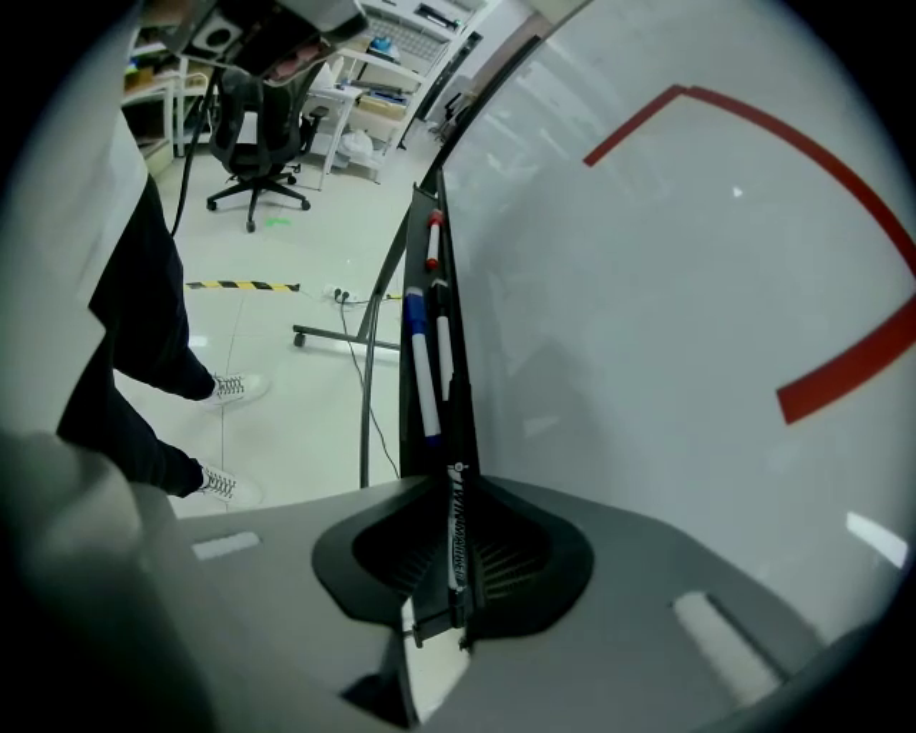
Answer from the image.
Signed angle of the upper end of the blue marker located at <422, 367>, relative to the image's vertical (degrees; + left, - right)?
8

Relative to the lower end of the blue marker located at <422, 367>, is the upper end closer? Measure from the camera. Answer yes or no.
no

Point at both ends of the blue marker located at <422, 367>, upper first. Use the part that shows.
<413, 288> and <434, 446>

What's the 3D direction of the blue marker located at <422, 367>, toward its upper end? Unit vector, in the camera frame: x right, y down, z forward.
(-0.19, -0.88, 0.44)

